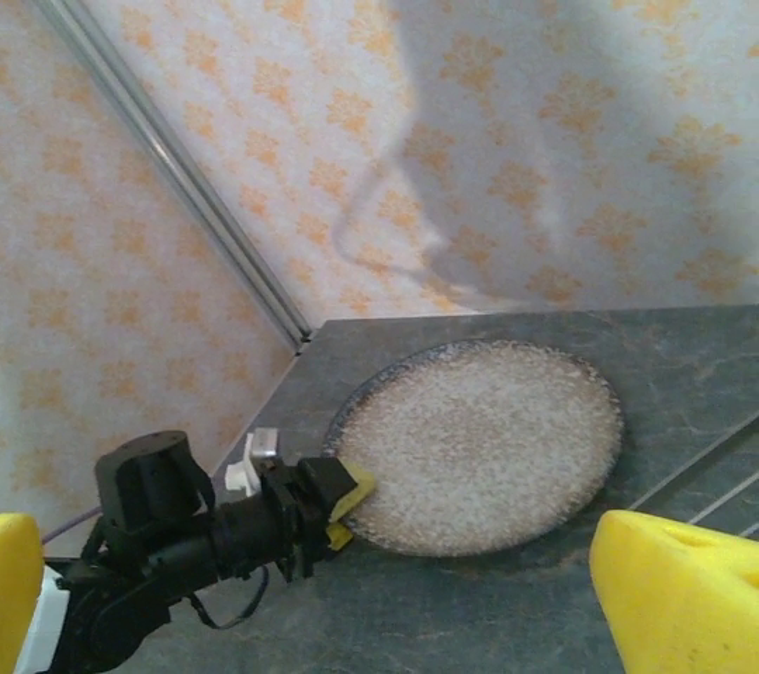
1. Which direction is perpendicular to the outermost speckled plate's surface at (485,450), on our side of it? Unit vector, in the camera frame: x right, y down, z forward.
(-0.44, -0.72, -0.53)
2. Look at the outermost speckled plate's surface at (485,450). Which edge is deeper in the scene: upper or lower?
the upper edge
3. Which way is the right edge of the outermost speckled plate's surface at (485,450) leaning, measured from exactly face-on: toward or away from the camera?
toward the camera
